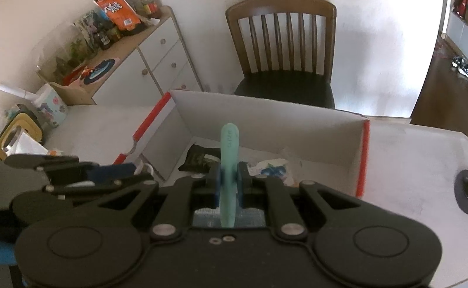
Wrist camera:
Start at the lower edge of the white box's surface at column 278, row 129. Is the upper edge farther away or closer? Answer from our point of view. closer
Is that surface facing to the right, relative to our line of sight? no
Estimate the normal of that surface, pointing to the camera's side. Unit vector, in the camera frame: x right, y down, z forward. [-0.40, 0.77, -0.50]
